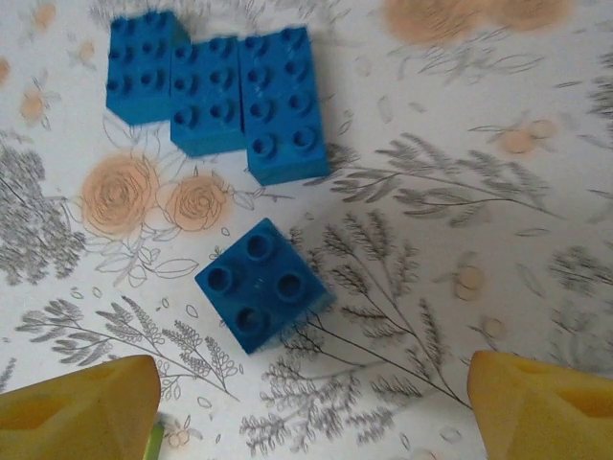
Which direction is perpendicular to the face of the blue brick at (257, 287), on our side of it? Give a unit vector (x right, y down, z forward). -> [-0.16, -0.21, -0.96]
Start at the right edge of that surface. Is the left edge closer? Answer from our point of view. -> no
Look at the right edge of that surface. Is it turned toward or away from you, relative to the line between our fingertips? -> toward me
